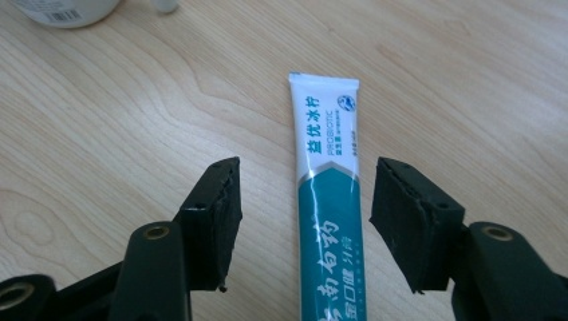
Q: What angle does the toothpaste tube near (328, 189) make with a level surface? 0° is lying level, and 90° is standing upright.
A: 5°
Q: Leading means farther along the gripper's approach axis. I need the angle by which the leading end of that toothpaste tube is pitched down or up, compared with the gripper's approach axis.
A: up by 49°
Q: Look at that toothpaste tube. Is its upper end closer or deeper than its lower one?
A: deeper
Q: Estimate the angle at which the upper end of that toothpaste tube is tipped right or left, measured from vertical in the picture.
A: left by 2°
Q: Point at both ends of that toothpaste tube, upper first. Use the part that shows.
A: (323, 69) and (333, 320)
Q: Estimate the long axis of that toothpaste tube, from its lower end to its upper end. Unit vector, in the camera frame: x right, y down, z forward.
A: [0.02, -0.92, 0.40]
